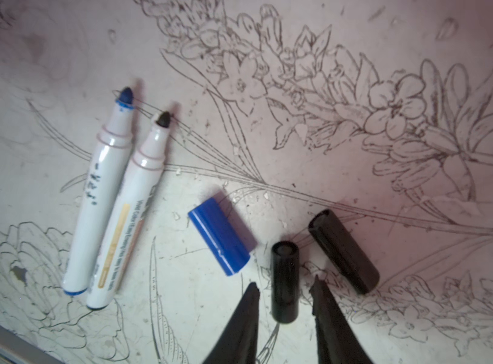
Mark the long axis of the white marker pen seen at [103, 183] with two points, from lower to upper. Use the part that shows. [72, 295] and [129, 88]
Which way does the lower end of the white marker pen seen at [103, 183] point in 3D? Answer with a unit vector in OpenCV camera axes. [-0.43, 0.81, 0.40]
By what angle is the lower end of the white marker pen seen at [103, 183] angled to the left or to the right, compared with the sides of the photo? 15 degrees to the left.
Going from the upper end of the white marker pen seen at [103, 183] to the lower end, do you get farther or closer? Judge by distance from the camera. Farther.
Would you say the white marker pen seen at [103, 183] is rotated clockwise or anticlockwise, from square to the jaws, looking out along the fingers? Clockwise.
